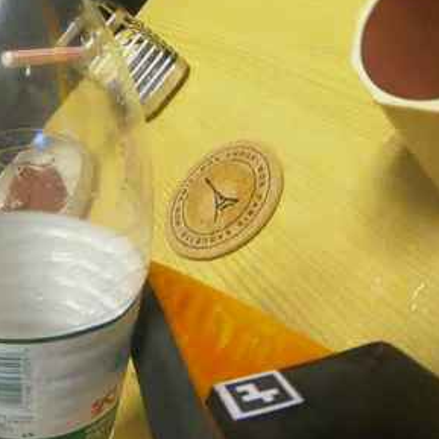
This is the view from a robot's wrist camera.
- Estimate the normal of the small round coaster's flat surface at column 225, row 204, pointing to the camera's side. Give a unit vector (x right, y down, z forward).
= x=-0.57, y=-0.46, z=-0.68
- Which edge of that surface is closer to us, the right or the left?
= right
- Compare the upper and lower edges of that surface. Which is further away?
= upper
